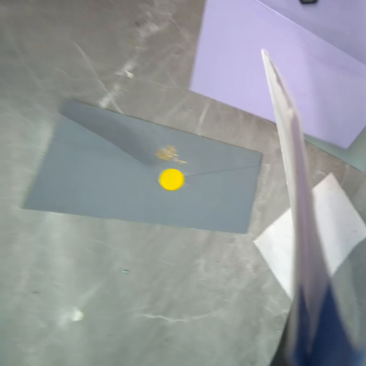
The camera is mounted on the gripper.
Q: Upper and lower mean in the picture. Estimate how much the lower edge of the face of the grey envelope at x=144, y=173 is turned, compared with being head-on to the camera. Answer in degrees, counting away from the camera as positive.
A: -7
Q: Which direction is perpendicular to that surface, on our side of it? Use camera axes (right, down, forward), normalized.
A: (-0.02, -0.08, -1.00)
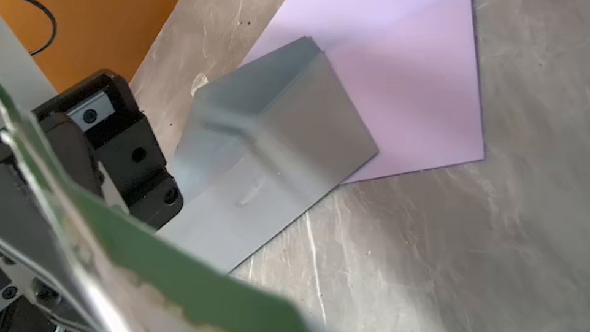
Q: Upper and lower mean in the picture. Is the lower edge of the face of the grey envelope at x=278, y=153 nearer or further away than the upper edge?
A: nearer
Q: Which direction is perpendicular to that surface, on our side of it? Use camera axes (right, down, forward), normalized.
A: (-0.65, -0.39, -0.64)
